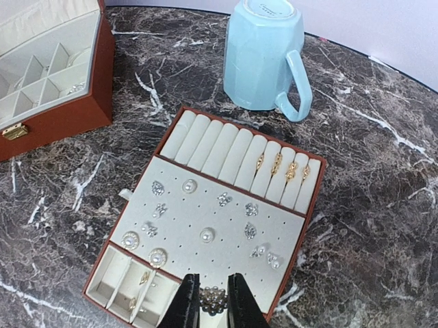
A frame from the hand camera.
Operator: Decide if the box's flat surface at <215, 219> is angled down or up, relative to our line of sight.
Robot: up
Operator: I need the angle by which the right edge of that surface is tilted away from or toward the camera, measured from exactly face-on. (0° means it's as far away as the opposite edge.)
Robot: 0°
